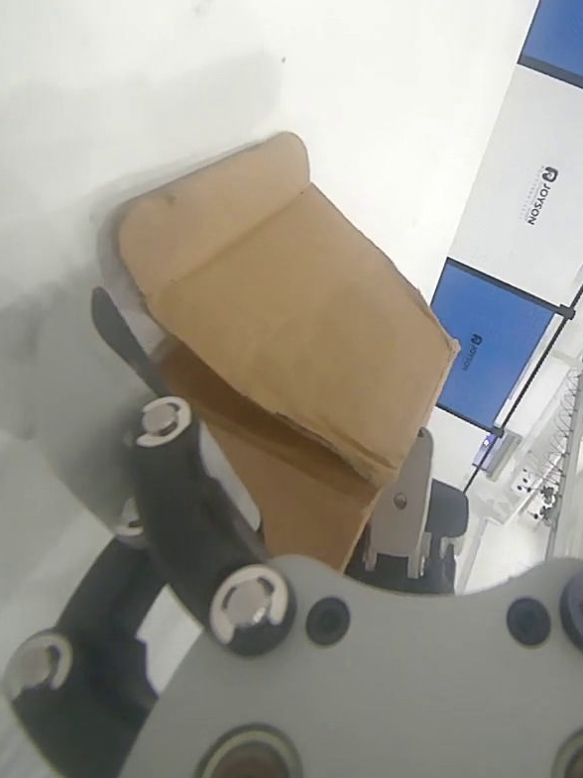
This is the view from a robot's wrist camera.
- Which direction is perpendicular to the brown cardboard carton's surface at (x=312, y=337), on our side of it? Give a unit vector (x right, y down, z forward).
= (0.44, -0.28, -0.85)
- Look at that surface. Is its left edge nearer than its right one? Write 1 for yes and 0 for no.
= 1
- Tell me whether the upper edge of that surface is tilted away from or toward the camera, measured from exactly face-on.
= Away from the camera
